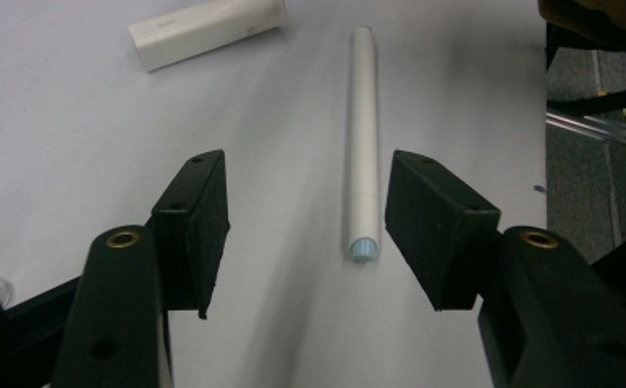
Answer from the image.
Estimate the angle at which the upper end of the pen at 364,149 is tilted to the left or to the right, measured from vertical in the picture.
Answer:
0 degrees.
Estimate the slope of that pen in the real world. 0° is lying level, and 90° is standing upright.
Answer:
0 degrees.
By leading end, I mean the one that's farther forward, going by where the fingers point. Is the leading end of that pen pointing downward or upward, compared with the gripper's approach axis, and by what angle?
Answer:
45 degrees upward.
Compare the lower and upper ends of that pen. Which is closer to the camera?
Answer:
The lower end.
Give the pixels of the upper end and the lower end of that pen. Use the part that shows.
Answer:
364,27 and 363,262
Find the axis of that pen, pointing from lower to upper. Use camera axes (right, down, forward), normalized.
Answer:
x=0.07, y=-0.88, z=0.47
